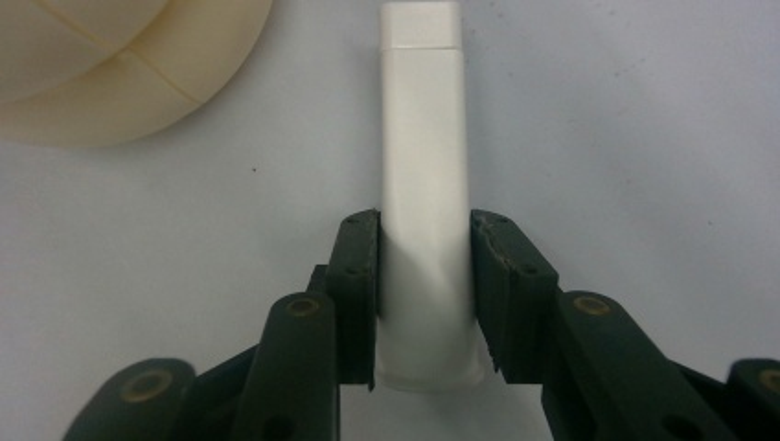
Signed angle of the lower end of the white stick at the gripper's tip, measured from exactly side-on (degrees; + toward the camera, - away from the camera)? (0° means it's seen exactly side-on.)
-1
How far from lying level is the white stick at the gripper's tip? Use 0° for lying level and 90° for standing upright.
2 deg
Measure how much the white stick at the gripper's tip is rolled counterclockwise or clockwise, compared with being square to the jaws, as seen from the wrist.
3 deg counterclockwise
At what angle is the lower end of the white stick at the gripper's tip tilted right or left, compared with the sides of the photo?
2 deg right
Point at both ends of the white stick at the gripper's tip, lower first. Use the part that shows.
x=429, y=390 and x=415, y=0
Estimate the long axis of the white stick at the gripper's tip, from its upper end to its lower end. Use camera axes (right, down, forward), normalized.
(0.04, 1.00, 0.07)
